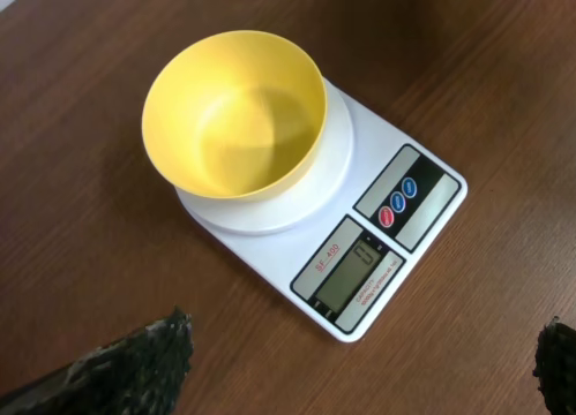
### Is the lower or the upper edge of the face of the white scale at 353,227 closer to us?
lower

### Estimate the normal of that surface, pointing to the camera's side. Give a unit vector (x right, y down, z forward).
[-0.16, -0.22, -0.96]

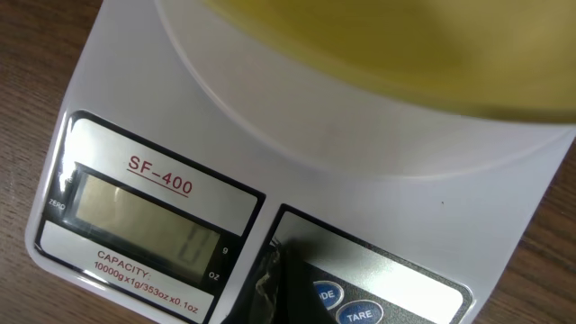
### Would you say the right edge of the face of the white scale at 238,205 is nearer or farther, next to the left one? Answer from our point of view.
nearer

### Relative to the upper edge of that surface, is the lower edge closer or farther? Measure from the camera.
farther

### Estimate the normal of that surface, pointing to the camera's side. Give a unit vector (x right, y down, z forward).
[-0.08, 0.13, -0.99]

